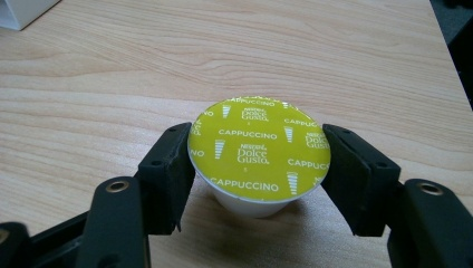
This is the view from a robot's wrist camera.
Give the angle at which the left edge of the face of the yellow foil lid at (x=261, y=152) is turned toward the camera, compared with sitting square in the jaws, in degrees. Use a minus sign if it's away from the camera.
4

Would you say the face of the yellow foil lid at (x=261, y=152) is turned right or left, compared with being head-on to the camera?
Right.

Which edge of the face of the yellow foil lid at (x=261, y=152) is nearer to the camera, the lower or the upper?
The lower edge.

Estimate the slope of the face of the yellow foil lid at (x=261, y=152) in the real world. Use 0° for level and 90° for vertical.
10 degrees.

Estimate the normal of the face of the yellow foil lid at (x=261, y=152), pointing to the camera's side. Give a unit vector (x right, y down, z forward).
x=0.07, y=-0.69, z=-0.72

